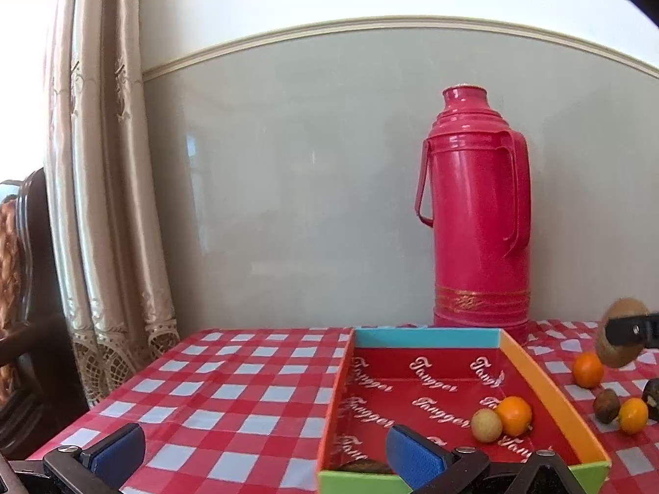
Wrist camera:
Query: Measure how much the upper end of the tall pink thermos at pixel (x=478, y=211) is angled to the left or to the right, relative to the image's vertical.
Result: Left by 5 degrees
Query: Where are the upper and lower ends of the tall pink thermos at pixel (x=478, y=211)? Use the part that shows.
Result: (x=457, y=85) and (x=480, y=340)
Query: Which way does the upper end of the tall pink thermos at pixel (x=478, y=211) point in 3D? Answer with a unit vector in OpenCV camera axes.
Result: [-0.10, -0.99, -0.06]
